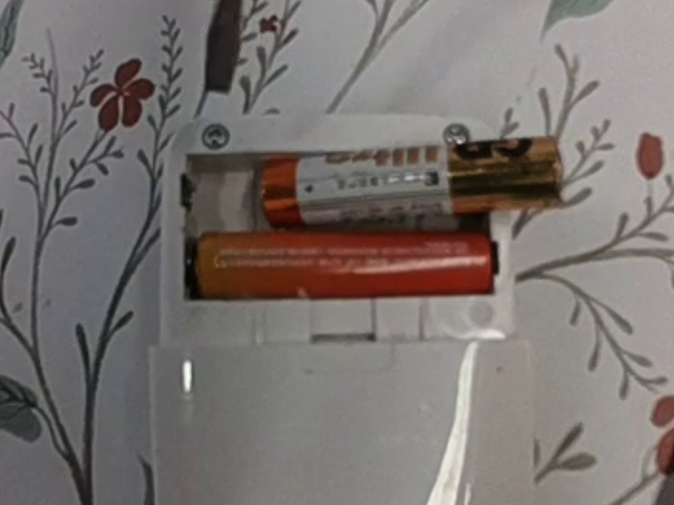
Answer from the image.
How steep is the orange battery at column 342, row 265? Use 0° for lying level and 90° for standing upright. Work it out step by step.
Ends: right column 495, row 263; left column 188, row 268
Axis, left to right (right, down, forward): x=1.00, y=-0.01, z=0.05
Up: x=-0.14, y=-0.16, z=-0.98
Result: 11 degrees

